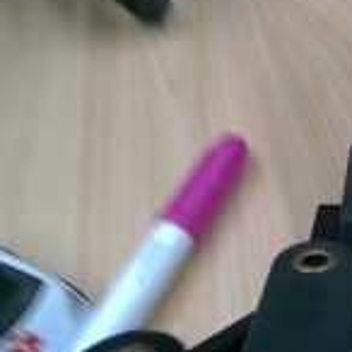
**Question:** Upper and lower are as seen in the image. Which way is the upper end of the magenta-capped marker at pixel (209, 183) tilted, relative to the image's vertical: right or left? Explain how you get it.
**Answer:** Ends: upper (239, 137); lower (177, 230)
Result: right

